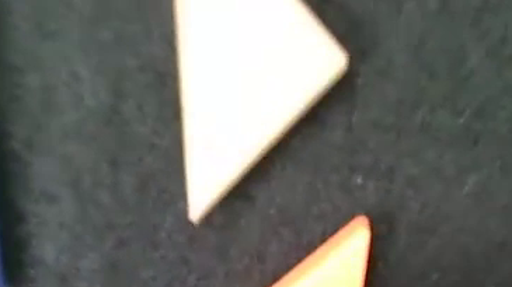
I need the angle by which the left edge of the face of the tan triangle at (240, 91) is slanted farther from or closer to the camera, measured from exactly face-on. 4 degrees farther
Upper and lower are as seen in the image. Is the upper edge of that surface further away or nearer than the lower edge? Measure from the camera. nearer
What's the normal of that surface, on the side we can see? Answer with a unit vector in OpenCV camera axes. [-0.04, 0.22, -0.98]
